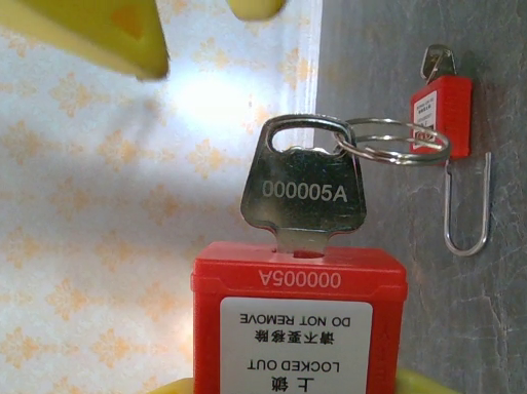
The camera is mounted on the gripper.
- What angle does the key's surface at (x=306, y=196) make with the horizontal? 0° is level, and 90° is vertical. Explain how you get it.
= Normal (right, down, forward): [-0.13, -0.16, -0.98]
Up: [-0.99, -0.06, -0.12]
Result: 75°
